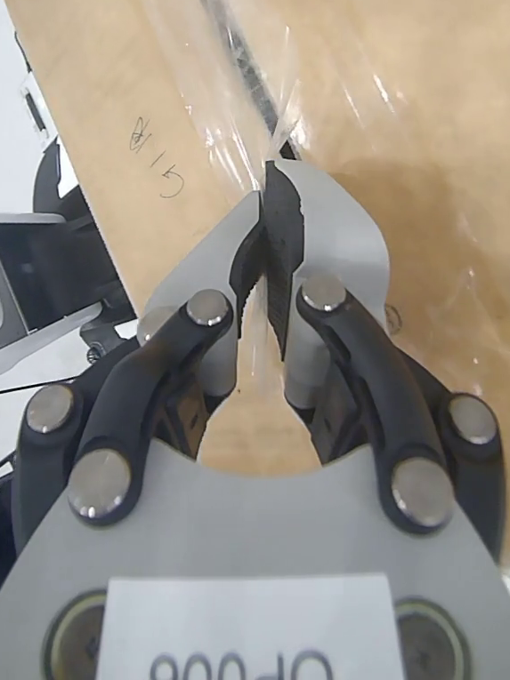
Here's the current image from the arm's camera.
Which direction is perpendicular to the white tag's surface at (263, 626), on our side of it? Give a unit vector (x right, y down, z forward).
(0.00, -0.47, -0.88)
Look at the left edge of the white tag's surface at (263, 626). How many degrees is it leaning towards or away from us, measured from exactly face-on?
towards by 1°
